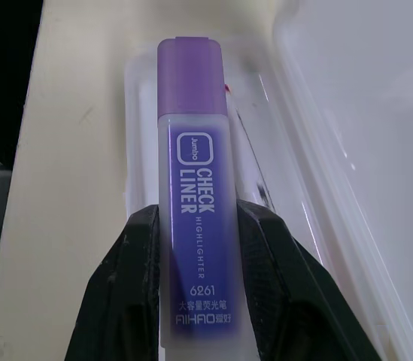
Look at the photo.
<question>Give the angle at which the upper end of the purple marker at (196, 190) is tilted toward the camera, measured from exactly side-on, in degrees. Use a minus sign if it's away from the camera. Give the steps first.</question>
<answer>Ends: upper (190, 36); lower (203, 348)
Axis, lower to upper (right, down, forward): (-0.05, -0.95, 0.32)
Result: -21</answer>
